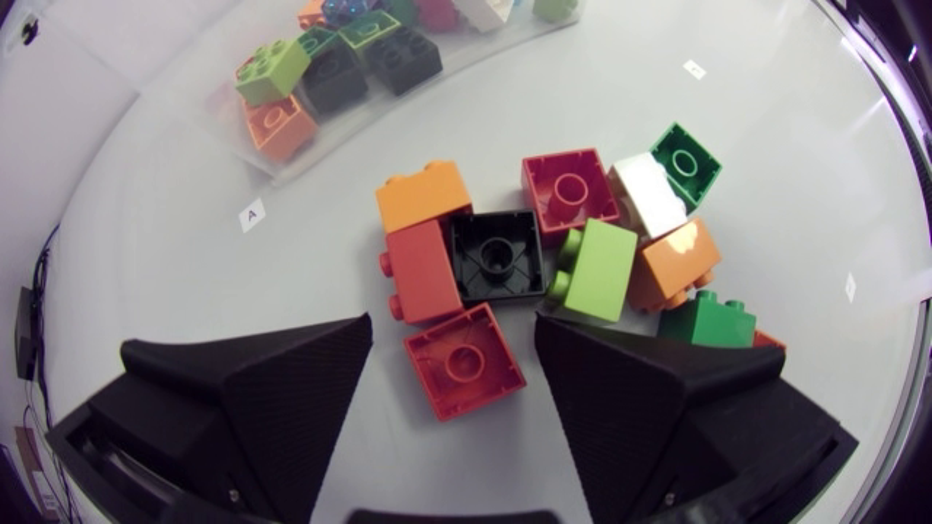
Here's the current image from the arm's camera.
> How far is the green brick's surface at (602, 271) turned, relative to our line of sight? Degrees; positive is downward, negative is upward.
-13
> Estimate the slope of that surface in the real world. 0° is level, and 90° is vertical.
1°
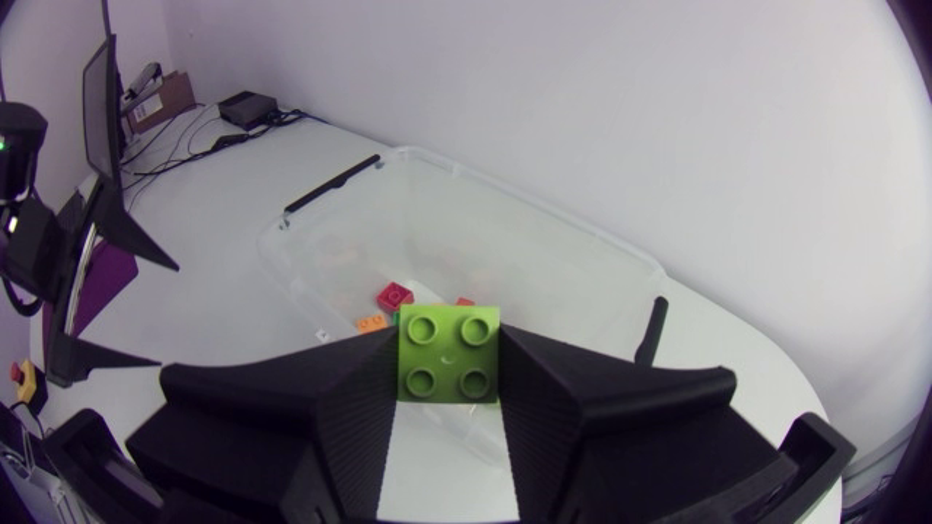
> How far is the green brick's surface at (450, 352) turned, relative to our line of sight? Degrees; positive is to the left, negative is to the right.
-3
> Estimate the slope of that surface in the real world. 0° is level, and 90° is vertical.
33°
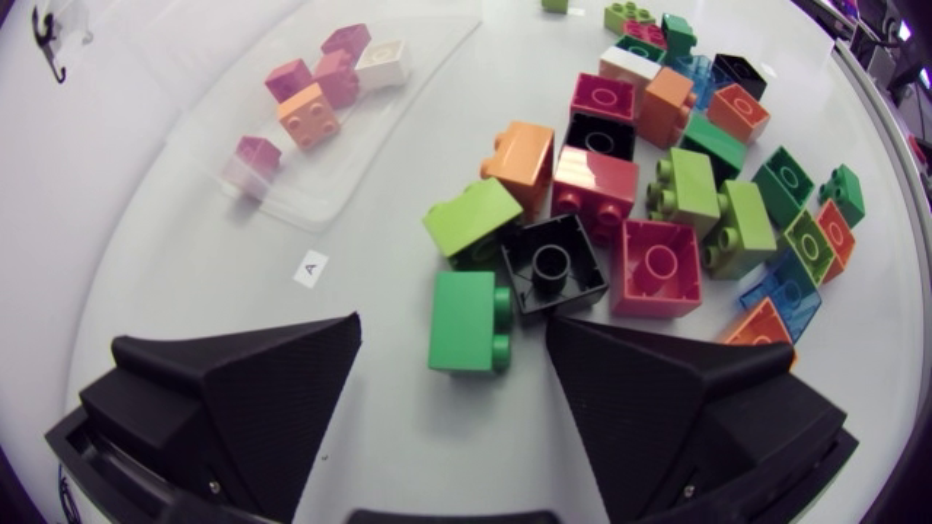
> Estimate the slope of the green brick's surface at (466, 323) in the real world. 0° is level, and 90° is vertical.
1°
